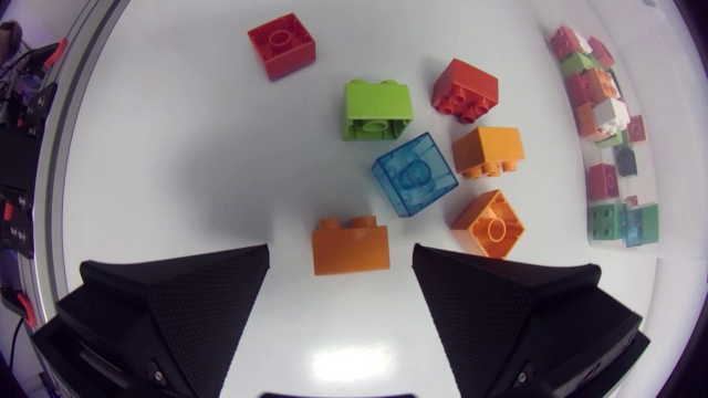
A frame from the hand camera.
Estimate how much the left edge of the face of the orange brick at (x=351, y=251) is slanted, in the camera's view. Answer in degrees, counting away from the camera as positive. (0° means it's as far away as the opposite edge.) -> -4
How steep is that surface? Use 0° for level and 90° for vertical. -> 2°
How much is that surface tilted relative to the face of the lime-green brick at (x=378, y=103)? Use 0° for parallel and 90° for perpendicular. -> 2°
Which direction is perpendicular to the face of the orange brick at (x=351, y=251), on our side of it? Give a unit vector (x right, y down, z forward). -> x=0.07, y=-0.10, z=-0.99
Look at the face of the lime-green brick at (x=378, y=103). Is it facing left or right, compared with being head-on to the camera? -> Right
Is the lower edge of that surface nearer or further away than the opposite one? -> Nearer
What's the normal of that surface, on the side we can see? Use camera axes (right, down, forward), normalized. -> x=0.10, y=-0.09, z=-0.99
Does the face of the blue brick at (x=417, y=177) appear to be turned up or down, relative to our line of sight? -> Up
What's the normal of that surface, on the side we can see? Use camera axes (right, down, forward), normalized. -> x=0.05, y=-0.09, z=-0.99
